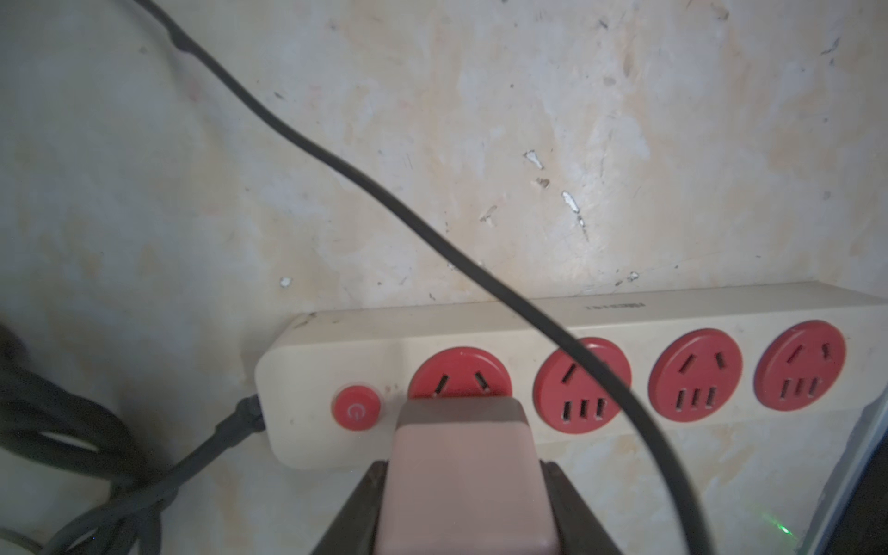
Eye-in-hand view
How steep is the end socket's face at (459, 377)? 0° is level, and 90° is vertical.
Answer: 4 degrees
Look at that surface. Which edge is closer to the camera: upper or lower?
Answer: upper
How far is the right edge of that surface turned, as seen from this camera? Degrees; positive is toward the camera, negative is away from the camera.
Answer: -6
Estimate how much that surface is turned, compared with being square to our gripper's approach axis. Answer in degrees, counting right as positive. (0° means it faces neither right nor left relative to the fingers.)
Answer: 4
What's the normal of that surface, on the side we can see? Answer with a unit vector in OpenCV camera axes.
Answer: x=0.05, y=0.28, z=-0.96
